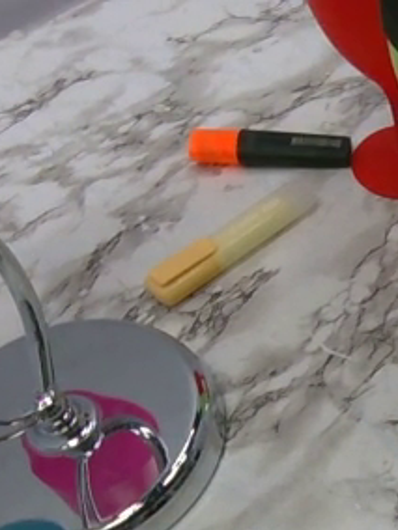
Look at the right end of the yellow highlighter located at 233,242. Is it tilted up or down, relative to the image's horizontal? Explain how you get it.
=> Ends: right 310,191; left 152,295
Result: up
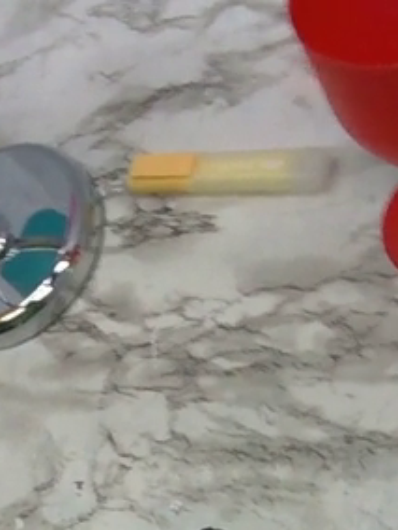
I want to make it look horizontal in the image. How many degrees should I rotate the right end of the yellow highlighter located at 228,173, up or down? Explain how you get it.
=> Ends: right 335,170; left 128,176
Result: turn it down by 2°
